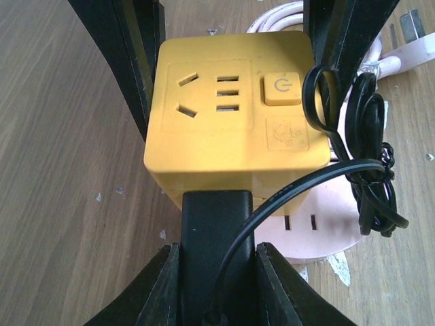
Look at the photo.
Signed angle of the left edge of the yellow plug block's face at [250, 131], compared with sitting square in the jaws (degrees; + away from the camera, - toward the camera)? 5
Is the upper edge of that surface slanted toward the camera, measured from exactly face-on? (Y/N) N
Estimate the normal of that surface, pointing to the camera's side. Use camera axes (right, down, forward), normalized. [-0.09, -0.40, -0.91]
